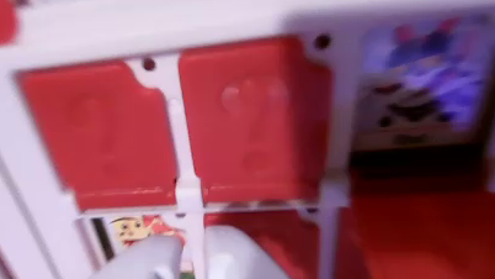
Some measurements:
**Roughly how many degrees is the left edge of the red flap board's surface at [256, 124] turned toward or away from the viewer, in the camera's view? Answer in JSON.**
{"direction": "toward", "degrees": 3}

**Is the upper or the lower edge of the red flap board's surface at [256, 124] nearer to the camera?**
The upper edge.

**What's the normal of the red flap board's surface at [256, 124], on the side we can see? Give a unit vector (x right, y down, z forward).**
(0.02, 0.53, -0.85)

